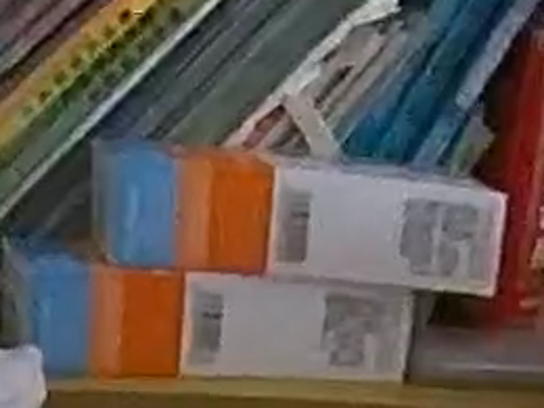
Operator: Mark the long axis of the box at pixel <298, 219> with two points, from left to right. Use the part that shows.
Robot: <93, 203> and <501, 245>
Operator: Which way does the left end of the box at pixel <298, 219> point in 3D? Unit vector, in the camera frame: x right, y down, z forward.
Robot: x=-0.96, y=-0.07, z=-0.26
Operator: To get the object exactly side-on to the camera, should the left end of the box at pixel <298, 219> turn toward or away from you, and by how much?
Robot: Turn it away from me by 17 deg.
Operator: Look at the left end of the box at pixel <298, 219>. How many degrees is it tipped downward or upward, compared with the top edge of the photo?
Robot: Upward by 6 deg.
